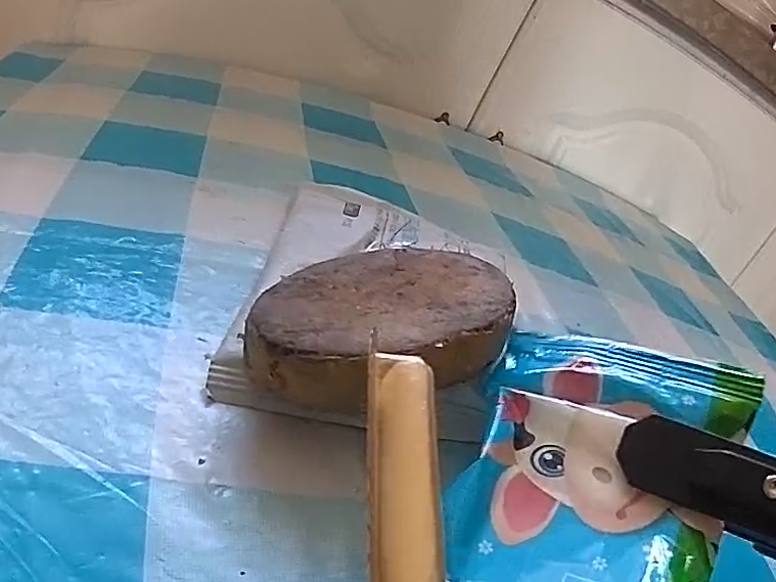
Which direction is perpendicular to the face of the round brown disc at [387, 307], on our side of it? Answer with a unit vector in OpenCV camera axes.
(0.10, -0.91, -0.41)

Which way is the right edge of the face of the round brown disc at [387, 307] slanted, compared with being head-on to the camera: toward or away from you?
Away.

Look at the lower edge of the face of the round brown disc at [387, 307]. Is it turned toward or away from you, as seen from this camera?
Toward.

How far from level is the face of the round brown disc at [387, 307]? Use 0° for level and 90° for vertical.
17°.

